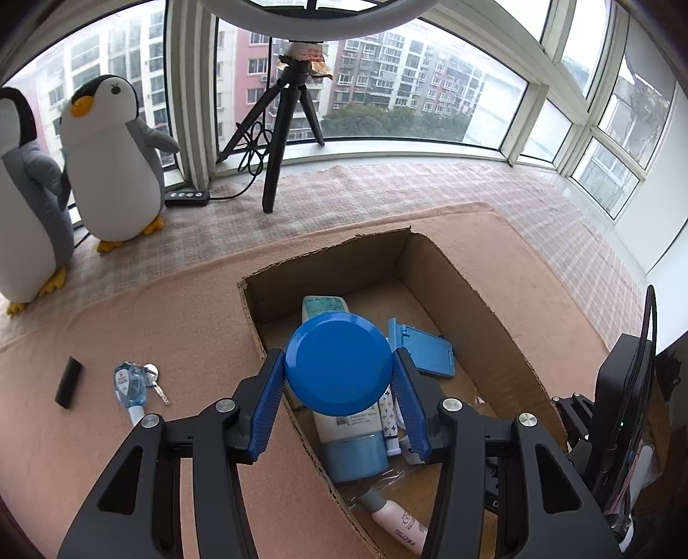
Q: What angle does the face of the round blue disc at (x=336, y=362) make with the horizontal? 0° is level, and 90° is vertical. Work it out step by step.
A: Normal (right, down, forward): (0.08, -0.41, -0.91)
Up: (0.16, -0.62, -0.77)
Result: 16°
